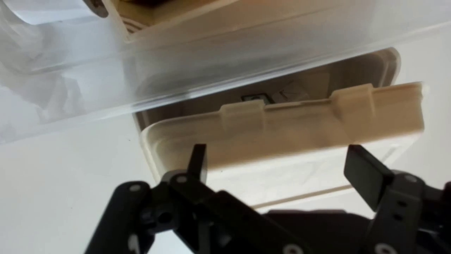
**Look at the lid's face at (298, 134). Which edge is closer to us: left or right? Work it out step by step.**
Normal (right, down, forward): [0.11, -0.15, -0.98]
Result: Left.

